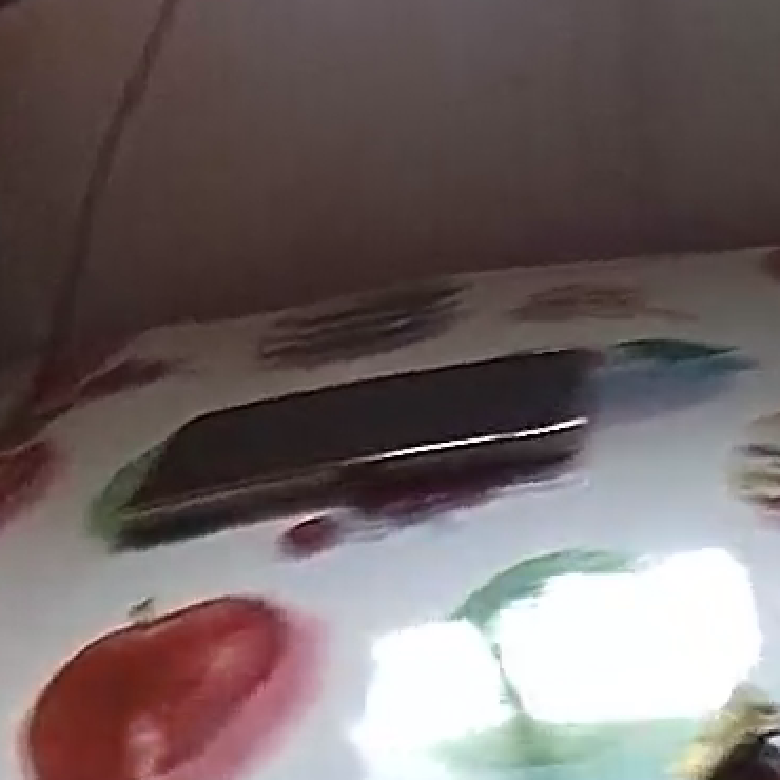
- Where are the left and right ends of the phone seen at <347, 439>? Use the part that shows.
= <108, 496> and <591, 400>
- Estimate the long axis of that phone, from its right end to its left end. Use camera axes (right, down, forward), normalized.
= [-0.96, 0.13, 0.26]
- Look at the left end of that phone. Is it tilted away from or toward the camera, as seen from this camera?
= away
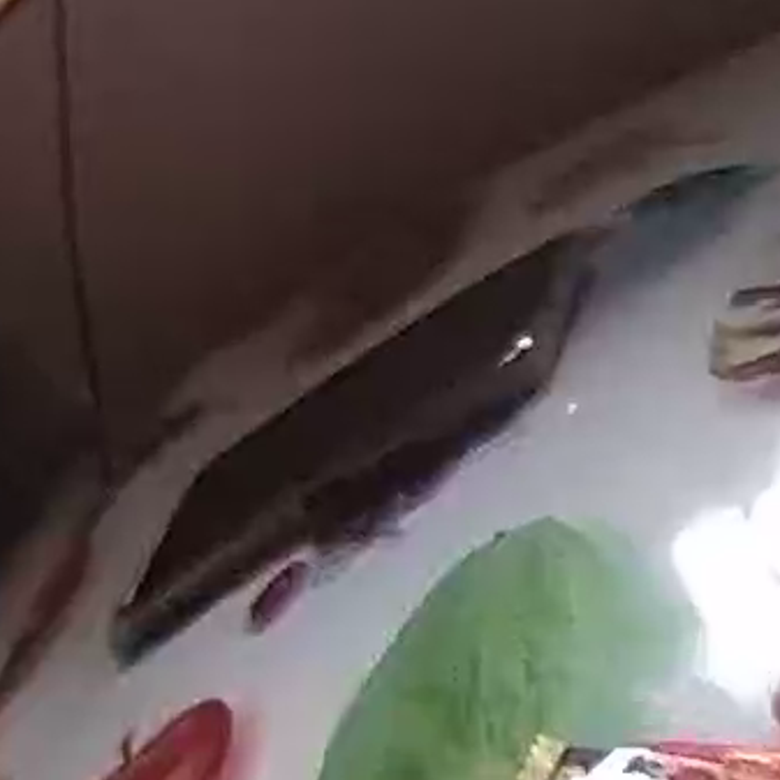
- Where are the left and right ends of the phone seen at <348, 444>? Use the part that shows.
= <105, 638> and <607, 273>
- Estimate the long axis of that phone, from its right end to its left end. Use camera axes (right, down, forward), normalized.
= [-0.75, 0.50, 0.44]
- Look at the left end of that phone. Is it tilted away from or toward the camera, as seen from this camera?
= away
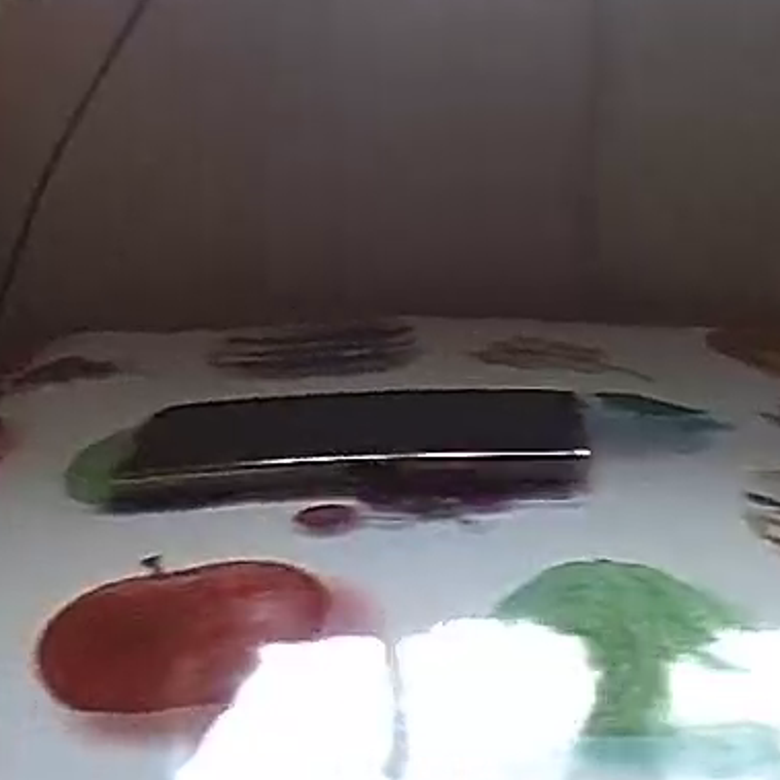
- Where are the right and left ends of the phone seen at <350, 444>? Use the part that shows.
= <590, 445> and <111, 460>
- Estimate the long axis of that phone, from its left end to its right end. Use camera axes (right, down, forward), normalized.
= [0.99, 0.01, -0.11]
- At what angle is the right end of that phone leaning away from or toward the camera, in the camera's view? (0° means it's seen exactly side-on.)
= toward by 8 degrees
